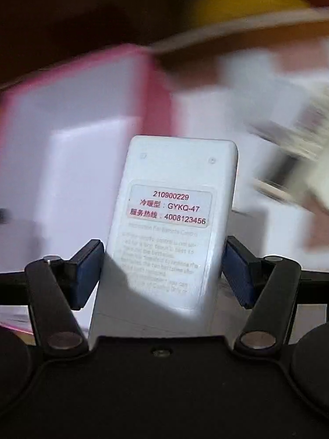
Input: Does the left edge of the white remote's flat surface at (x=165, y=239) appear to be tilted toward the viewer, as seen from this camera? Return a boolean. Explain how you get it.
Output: Normal (right, down, forward): [-0.25, -0.17, -0.95]
Result: False
